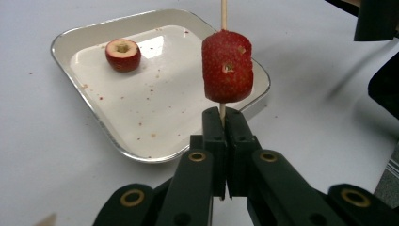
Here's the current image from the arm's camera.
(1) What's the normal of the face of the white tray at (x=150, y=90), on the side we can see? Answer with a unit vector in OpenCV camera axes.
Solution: x=0.19, y=-0.59, z=-0.78
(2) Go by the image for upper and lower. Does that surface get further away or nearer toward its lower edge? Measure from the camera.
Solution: nearer
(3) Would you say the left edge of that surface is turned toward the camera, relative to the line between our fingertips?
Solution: yes
